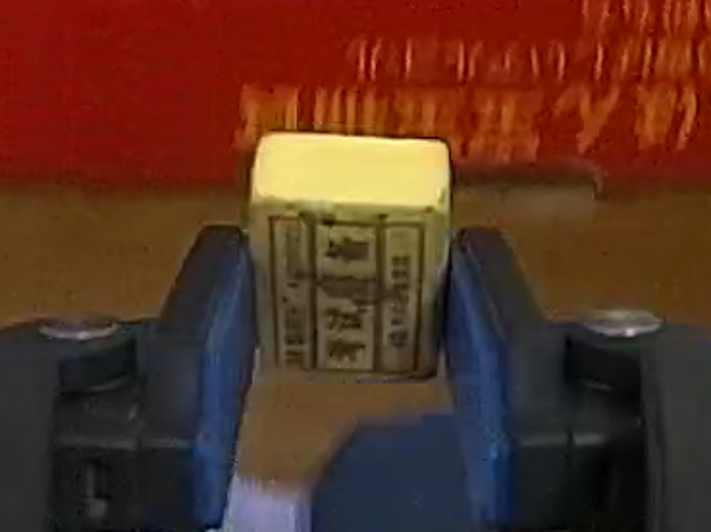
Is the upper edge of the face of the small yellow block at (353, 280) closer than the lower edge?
Yes.
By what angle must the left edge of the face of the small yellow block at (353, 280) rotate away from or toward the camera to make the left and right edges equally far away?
Turn it toward the camera by 5 degrees.
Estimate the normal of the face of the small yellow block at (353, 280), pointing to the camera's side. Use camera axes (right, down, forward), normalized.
[-0.07, 0.53, -0.84]
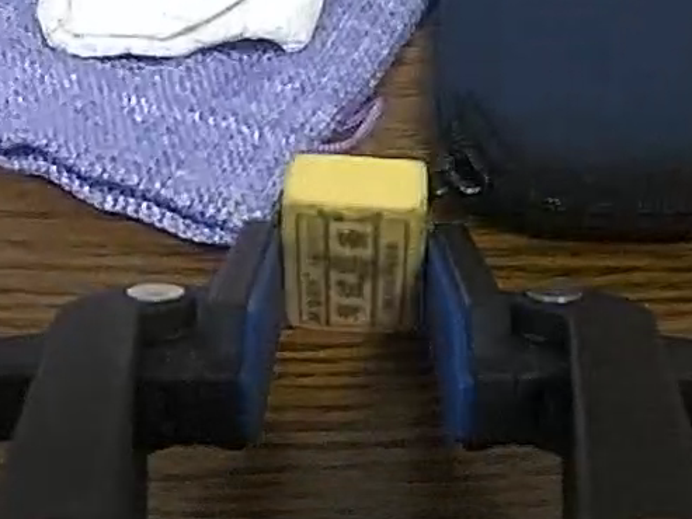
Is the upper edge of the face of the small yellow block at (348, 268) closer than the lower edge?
Yes.
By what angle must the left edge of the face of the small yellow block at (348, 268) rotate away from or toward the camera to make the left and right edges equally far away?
Turn it toward the camera by 5 degrees.
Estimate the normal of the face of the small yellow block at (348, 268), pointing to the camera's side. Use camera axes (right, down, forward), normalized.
[-0.06, 0.71, -0.70]
